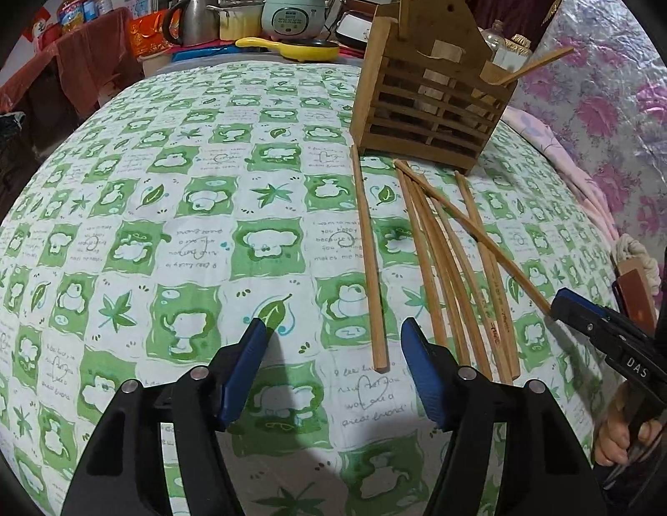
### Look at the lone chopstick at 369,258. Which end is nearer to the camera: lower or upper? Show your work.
Ends: lower 381,373; upper 353,144
Axis, upper to lower (right, down, forward): x=0.02, y=0.82, z=-0.57
Result: The lower end.

